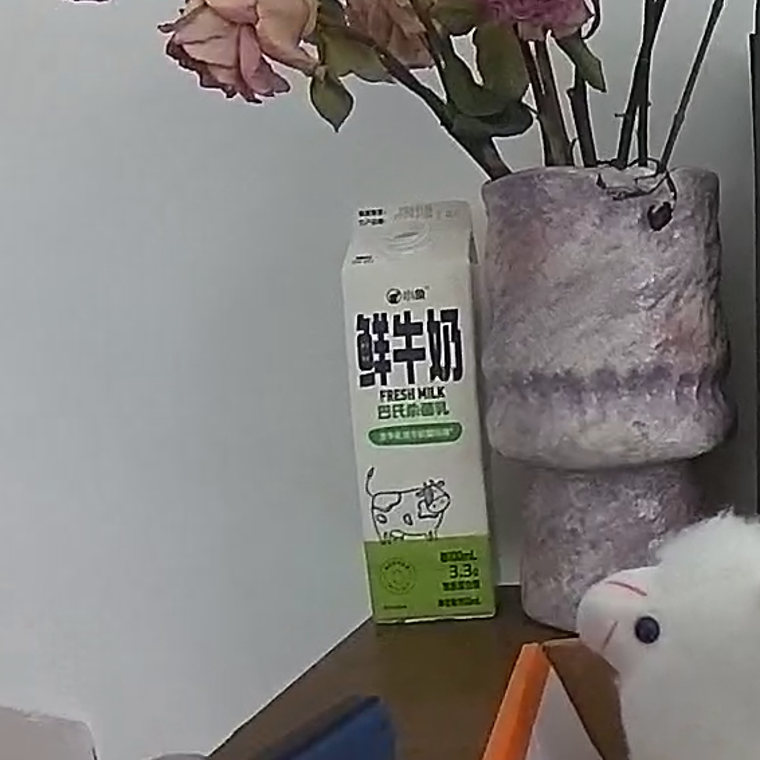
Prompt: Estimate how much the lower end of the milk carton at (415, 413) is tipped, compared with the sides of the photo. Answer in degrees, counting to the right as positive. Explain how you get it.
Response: Ends: lower (439, 620); upper (400, 205)
Result: 5

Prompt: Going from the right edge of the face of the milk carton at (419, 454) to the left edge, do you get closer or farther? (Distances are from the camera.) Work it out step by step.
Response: Normal (right, down, forward): (-0.19, 0.09, -0.98)
Result: Farther.

